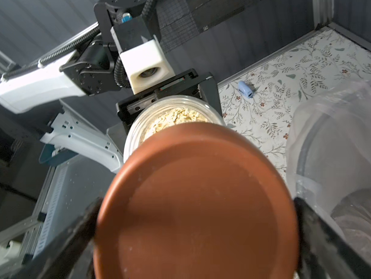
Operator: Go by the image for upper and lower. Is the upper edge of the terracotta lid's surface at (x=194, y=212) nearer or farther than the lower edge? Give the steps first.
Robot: Normal (right, down, forward): [-0.07, 0.28, -0.96]
Result: Nearer
